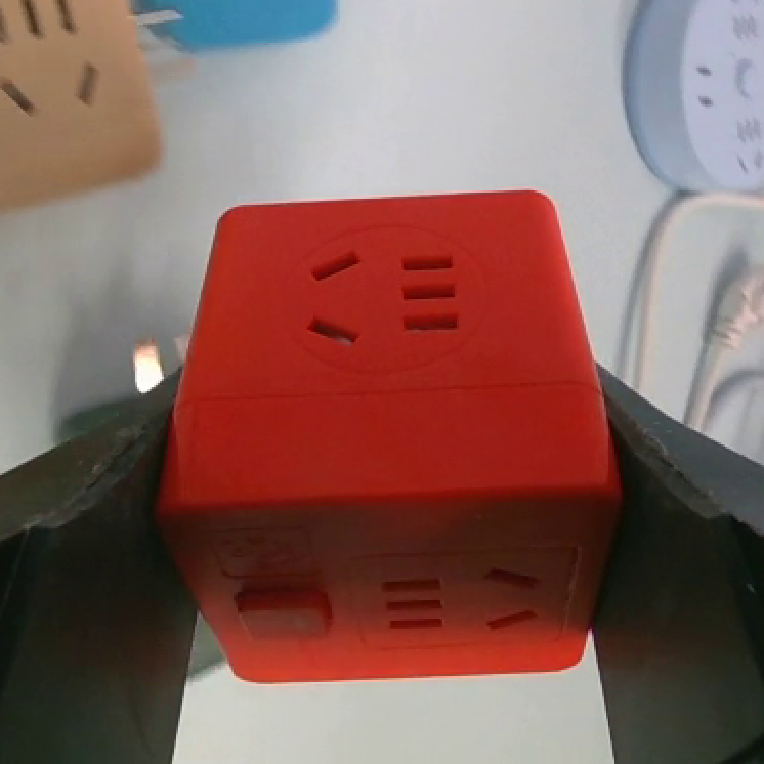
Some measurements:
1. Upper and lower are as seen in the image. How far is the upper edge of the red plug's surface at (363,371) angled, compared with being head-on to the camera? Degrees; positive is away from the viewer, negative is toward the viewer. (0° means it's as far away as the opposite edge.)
36
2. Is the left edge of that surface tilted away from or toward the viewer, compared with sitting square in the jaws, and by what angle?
2 deg away.
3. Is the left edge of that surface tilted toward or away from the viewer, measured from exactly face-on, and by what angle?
6 deg away.
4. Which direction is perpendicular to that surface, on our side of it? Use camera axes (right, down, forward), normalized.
(-0.07, -0.57, -0.82)
